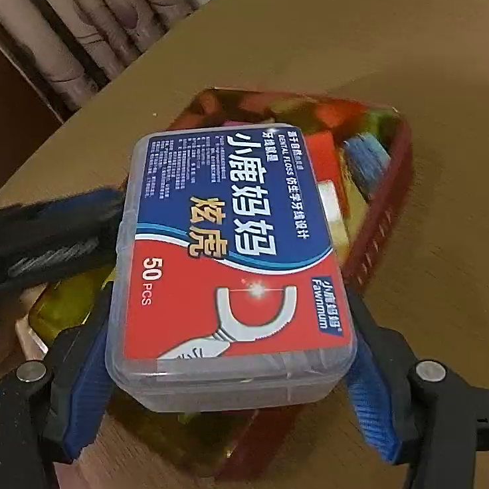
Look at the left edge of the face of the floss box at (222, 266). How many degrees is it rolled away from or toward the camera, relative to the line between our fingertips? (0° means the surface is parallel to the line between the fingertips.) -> away by 1°
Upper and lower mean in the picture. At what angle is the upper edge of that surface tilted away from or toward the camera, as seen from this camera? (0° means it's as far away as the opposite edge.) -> away by 30°
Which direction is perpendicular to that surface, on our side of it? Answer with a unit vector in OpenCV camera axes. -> x=0.01, y=-0.54, z=-0.84
